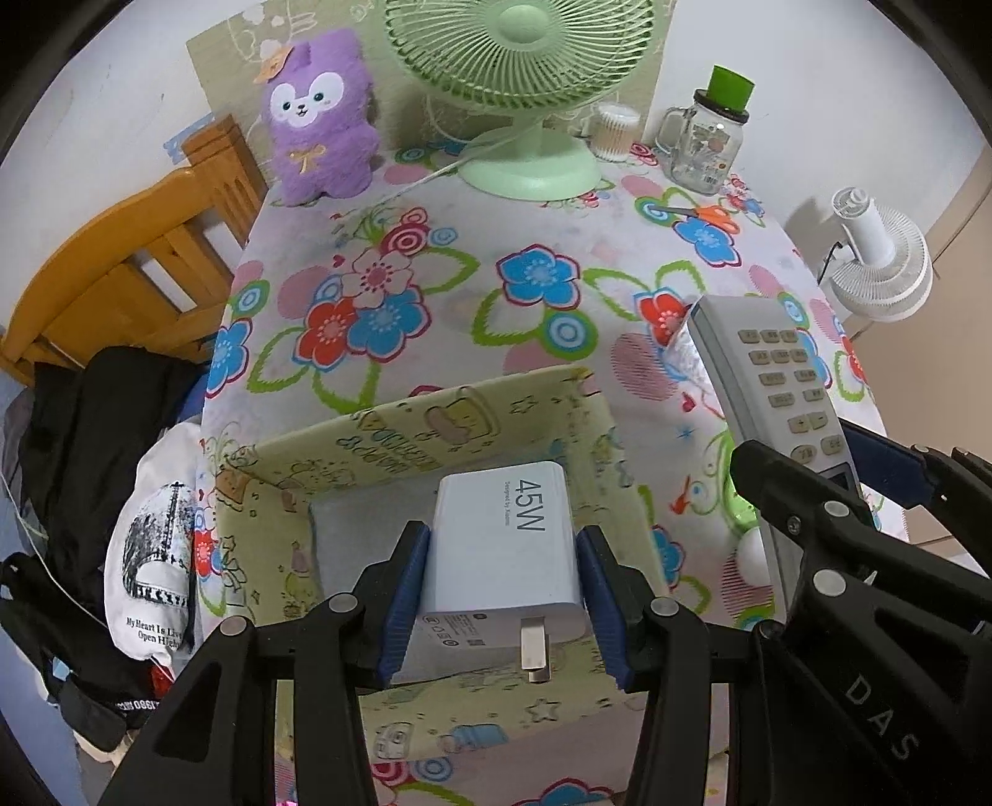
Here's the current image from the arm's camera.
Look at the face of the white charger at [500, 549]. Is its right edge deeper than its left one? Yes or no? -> No
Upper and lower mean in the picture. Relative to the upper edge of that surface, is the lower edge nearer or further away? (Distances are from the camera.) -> Nearer
